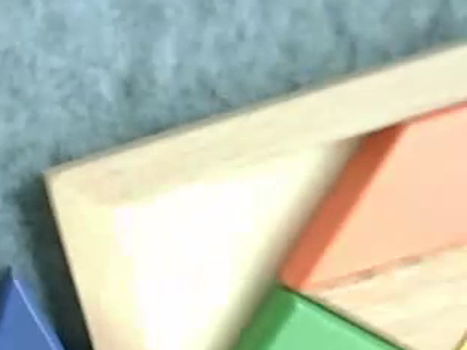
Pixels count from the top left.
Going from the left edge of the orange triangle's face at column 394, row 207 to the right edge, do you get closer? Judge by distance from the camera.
No.
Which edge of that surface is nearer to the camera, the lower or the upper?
Upper.
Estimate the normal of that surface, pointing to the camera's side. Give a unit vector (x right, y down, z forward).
[0.36, 0.13, -0.92]
